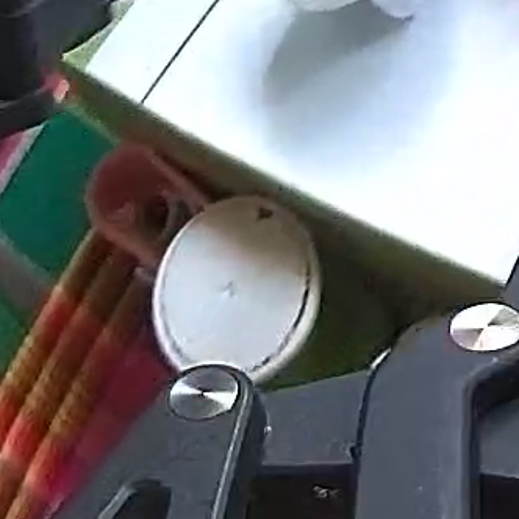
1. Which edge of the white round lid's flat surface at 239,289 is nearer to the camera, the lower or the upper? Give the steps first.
Normal (right, down, forward): [-0.53, -0.37, -0.76]
Result: the lower edge
